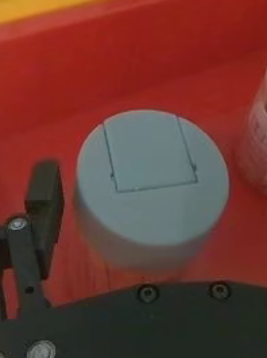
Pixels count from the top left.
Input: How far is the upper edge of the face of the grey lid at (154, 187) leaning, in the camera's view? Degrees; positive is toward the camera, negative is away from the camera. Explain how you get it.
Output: Normal (right, down, forward): [0.08, -0.48, -0.87]
Result: -28
